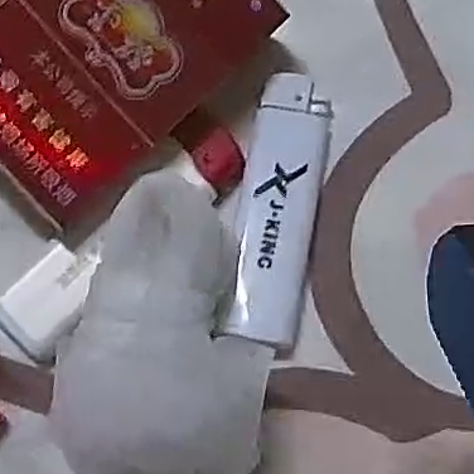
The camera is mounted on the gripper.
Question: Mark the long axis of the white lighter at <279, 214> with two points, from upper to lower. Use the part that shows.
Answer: <293, 75> and <263, 352>

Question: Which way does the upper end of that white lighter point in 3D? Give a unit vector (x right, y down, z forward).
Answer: (0.12, -0.94, 0.32)

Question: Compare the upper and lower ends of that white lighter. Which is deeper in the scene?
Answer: upper

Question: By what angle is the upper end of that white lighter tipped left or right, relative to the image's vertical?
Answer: right by 6 degrees

